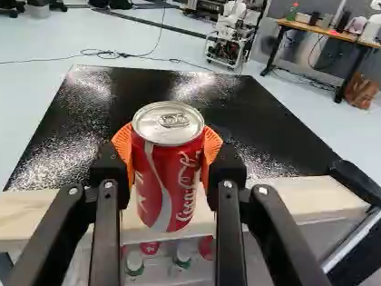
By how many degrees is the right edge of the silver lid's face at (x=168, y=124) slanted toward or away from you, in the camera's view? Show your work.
Normal (right, down, forward): x=0.11, y=-0.70, z=-0.70
Result: away from me by 4 degrees
